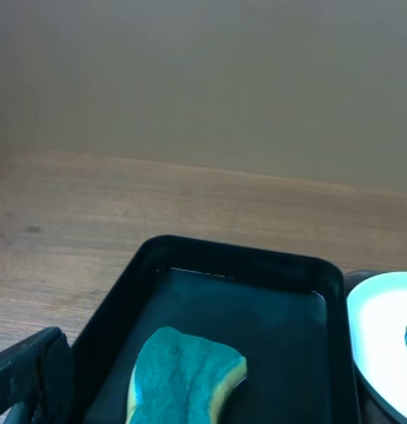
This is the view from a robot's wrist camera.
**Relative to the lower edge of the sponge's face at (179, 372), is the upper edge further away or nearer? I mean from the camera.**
Further away.

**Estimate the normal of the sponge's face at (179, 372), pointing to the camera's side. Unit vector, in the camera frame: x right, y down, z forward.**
x=0.03, y=-0.84, z=-0.53

